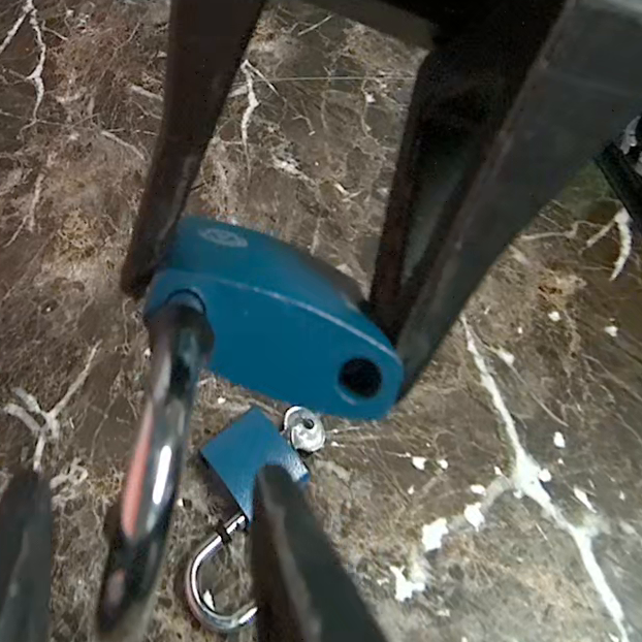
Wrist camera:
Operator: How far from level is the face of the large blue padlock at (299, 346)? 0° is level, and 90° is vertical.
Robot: 59 deg
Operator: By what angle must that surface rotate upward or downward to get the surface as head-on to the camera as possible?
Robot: Turn it 25 deg up
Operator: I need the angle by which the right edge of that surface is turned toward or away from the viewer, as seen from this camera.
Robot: 6 deg away
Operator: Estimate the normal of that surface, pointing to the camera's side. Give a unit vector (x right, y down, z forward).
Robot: x=0.13, y=0.40, z=-0.91
